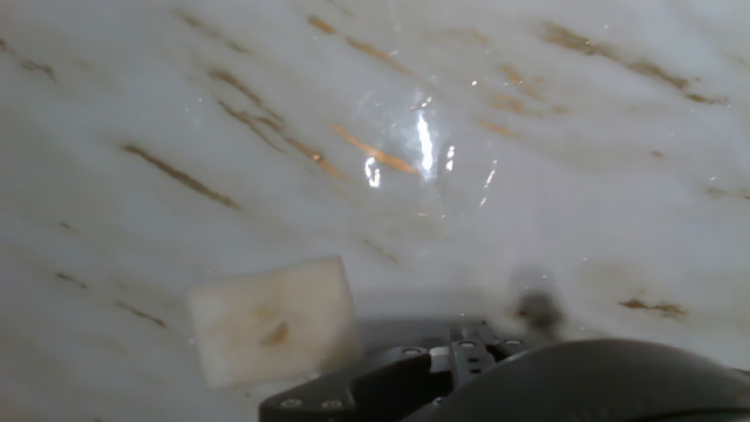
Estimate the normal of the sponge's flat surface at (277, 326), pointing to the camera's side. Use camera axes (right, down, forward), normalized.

(-0.03, -0.03, -1.00)

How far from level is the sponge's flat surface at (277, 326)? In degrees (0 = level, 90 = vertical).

0°

